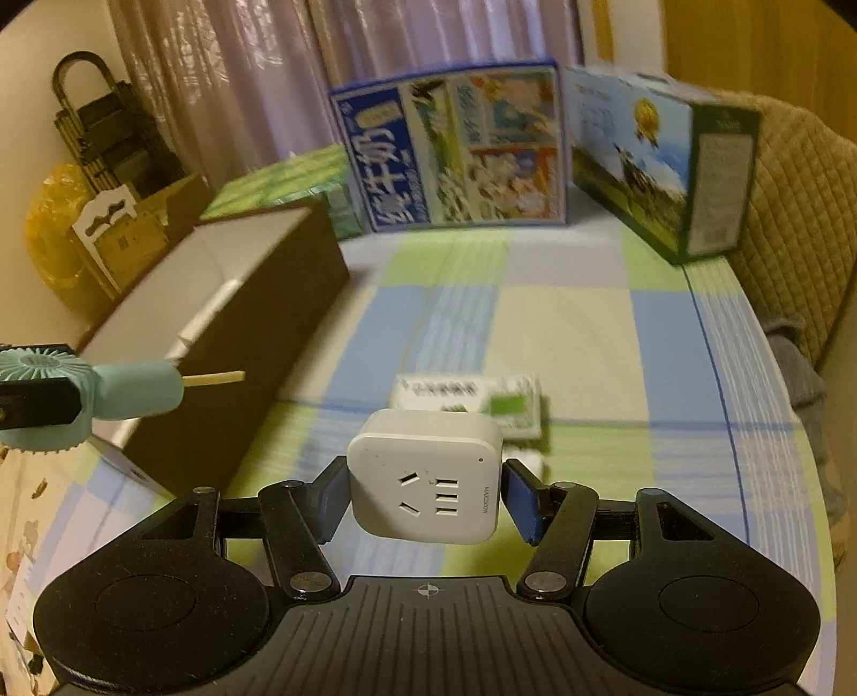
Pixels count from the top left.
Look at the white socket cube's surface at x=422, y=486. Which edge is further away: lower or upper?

The lower edge.

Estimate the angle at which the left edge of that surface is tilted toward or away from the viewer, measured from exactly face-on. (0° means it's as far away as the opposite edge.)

10 degrees away from the viewer.

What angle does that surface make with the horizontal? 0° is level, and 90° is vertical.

57 degrees.

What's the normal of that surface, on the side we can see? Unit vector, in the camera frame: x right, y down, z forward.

x=-0.14, y=0.23, z=-0.96

